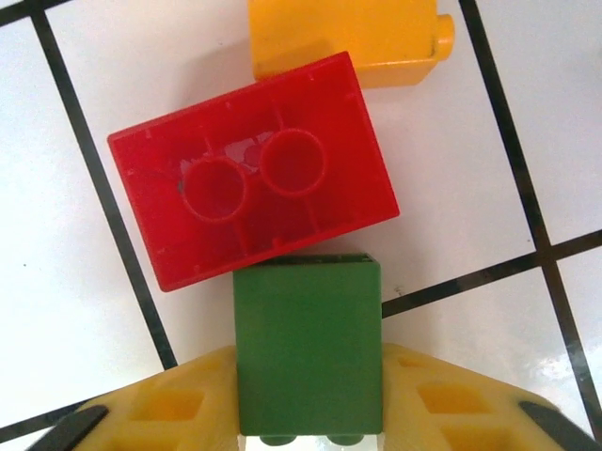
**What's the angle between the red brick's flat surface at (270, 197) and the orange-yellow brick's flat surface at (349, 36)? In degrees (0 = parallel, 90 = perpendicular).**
1°

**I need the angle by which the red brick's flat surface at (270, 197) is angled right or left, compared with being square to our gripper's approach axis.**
2° left

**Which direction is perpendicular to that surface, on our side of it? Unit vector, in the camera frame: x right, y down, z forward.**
[-0.04, 0.05, -1.00]

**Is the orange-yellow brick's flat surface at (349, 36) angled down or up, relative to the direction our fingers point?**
up

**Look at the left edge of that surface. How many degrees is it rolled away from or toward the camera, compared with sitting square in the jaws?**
1° away

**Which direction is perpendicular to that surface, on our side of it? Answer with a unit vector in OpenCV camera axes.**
[-0.04, 0.03, -1.00]

